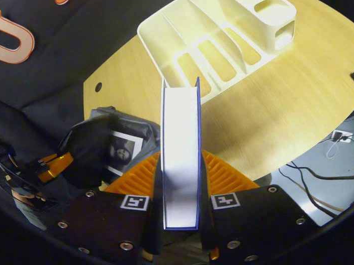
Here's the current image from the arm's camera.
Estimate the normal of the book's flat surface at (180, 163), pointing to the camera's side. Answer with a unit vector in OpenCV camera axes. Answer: [-0.04, -0.16, -0.99]
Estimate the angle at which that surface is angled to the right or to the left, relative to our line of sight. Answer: Left by 1 degree.
